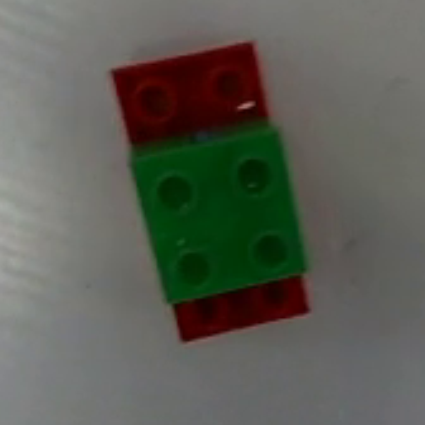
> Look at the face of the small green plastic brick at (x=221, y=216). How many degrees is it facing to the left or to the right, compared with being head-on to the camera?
7° to the right
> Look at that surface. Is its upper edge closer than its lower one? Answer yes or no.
Yes
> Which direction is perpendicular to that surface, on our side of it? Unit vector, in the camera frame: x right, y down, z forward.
[0.11, 0.15, -0.98]
